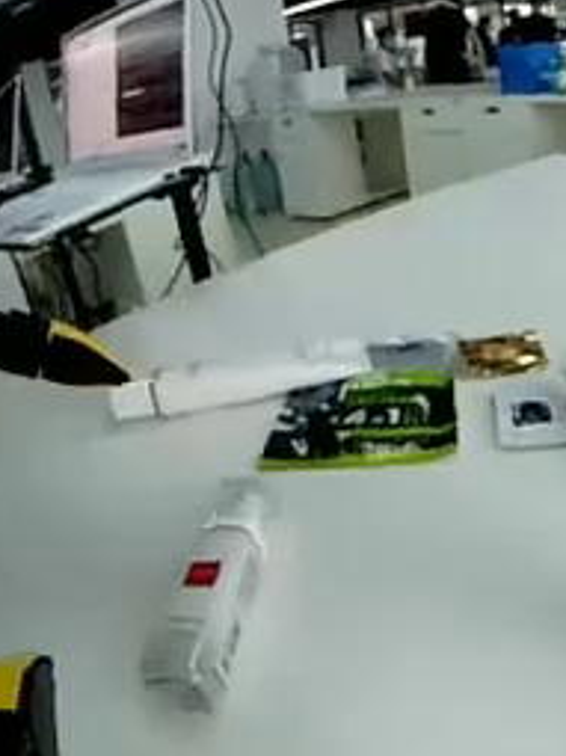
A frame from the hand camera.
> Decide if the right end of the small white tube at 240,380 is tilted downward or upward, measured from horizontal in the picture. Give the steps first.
Ends: right 370,354; left 110,406
Result: Up
